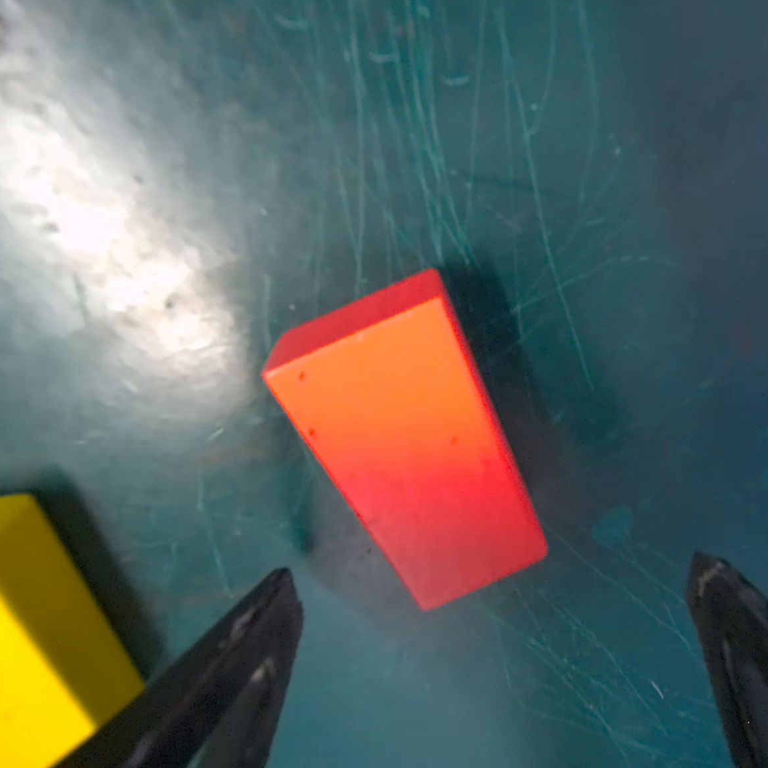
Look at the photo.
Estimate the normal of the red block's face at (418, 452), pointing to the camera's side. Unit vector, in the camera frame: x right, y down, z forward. (-0.05, 0.47, -0.88)
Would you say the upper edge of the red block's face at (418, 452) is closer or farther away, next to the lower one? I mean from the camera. closer
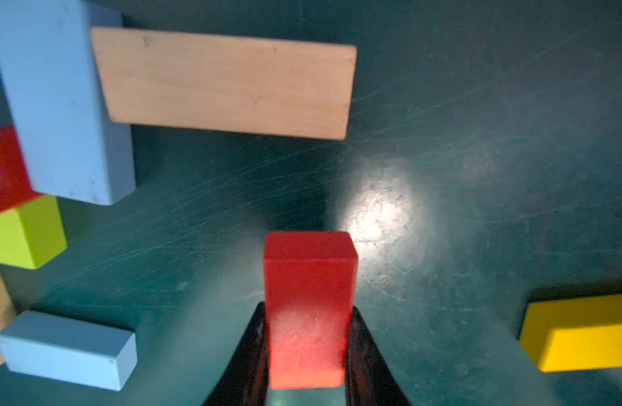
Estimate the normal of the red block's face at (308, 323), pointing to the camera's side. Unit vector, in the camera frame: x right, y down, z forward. (0.07, 0.36, -0.93)
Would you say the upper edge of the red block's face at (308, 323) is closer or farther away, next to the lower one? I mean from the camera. closer
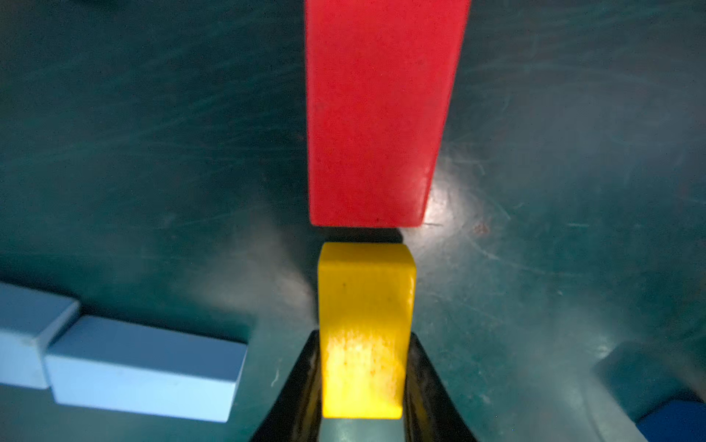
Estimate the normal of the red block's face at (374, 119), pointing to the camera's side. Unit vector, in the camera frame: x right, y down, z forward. (0.04, 0.47, -0.88)
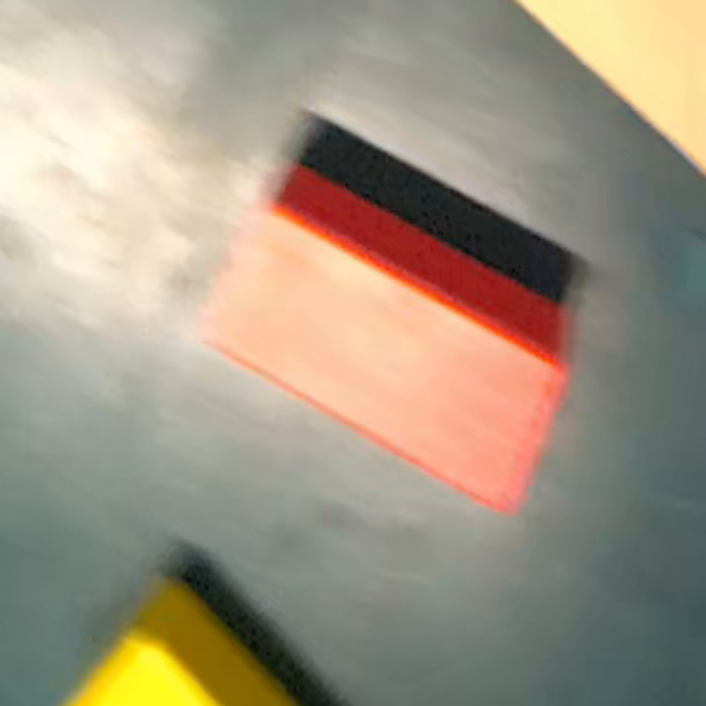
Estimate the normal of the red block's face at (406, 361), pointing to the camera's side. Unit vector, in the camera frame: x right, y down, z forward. (-0.24, 0.49, -0.84)
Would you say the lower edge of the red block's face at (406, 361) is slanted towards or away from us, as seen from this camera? away
